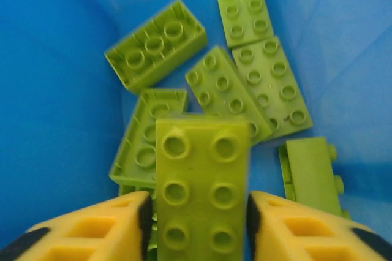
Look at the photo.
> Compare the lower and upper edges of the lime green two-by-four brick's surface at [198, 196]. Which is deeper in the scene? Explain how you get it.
Normal (right, down, forward): [-0.05, 0.22, -0.97]
Result: lower
